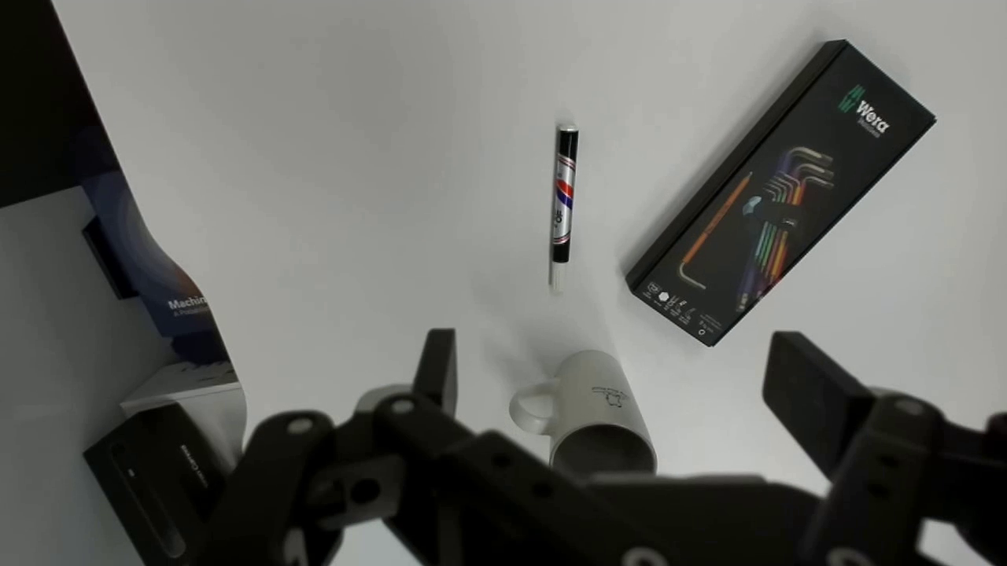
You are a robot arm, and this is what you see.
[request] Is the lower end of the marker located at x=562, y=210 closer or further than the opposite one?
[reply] further
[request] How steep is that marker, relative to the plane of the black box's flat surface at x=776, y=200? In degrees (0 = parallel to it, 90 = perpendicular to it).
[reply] 2°
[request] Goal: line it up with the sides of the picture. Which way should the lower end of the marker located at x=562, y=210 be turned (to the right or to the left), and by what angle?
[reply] turn it 4° to the right
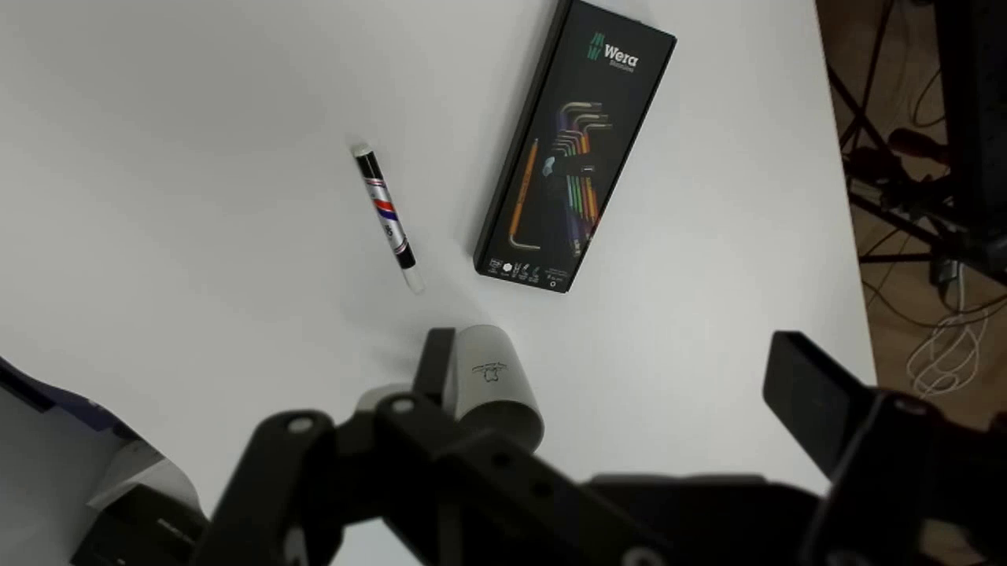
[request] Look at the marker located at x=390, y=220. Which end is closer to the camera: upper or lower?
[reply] the upper end
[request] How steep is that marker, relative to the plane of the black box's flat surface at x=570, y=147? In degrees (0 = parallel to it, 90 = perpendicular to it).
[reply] 2°
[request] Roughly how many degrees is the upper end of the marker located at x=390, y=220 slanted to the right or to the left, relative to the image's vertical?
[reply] 22° to the left
